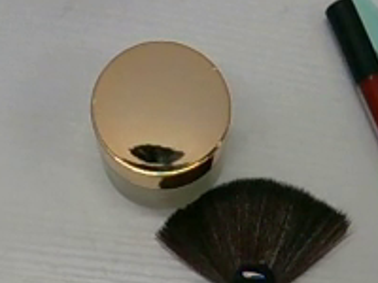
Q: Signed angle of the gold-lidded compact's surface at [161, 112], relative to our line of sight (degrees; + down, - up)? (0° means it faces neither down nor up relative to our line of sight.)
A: -22
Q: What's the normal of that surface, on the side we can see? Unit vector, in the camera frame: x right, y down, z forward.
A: x=0.01, y=-0.34, z=-0.94
